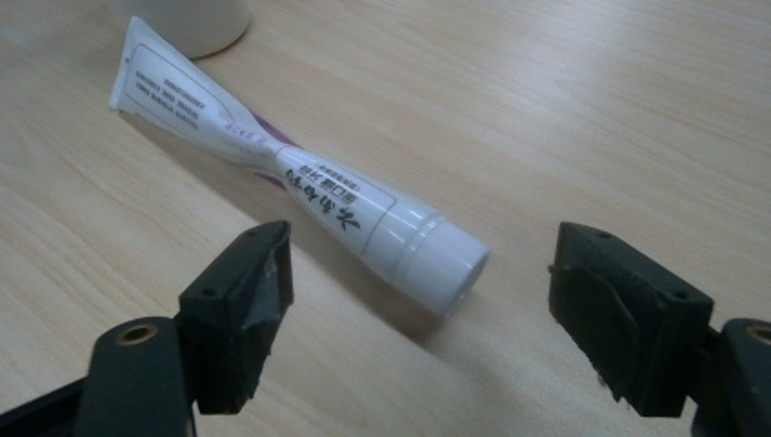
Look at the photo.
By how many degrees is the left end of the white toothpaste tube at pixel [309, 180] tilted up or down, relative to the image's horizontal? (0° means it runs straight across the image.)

33° up

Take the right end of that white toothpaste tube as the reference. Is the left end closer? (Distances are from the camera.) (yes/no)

no

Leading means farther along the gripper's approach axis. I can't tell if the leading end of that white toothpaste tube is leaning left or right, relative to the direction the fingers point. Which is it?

left

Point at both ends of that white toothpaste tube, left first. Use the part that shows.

[109, 53] and [472, 284]

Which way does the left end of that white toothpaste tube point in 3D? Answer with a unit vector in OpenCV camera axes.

[-0.80, -0.50, 0.34]

